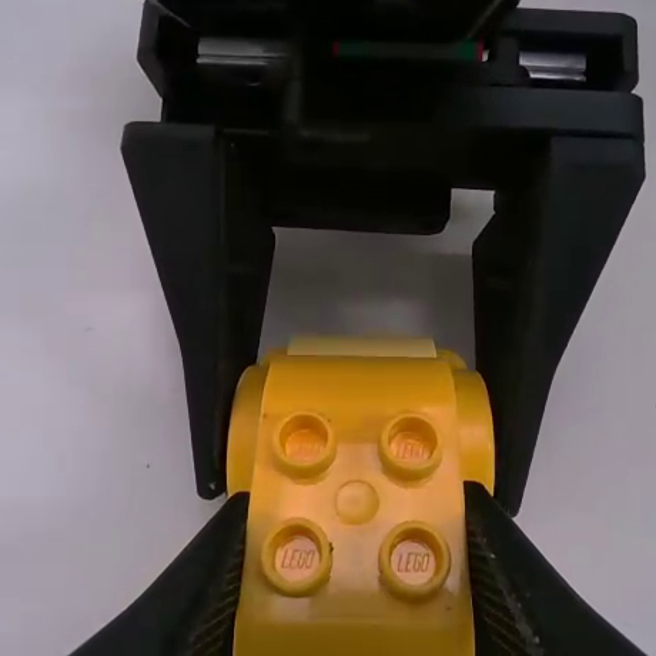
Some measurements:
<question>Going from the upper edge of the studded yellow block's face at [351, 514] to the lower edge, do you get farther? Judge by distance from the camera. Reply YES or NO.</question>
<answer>NO</answer>
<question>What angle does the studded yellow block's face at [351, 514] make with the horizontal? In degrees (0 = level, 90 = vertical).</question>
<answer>3 deg.</answer>
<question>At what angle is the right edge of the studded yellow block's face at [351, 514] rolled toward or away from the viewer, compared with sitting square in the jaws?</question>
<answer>0 deg.</answer>
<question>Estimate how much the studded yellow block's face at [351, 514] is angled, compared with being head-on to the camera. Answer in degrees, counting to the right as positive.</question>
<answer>0</answer>
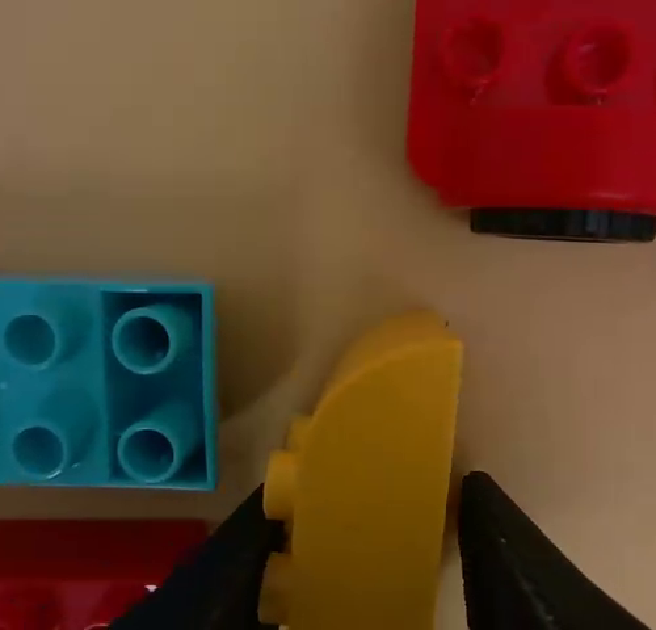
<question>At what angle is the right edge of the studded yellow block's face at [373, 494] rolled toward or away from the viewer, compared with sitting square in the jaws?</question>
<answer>1 deg away from the viewer.</answer>
